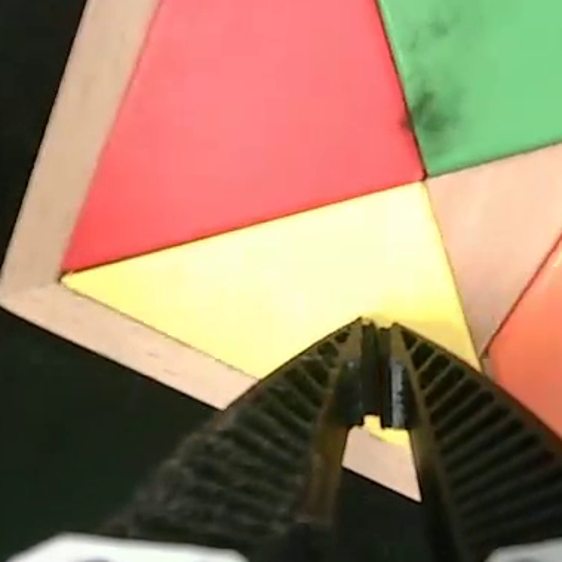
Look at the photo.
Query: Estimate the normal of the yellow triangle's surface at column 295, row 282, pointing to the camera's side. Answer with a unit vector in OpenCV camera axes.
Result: (-0.23, 0.41, -0.88)
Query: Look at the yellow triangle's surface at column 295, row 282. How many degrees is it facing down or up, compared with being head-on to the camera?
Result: down by 25 degrees
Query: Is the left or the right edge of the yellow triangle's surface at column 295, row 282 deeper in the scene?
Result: the left edge
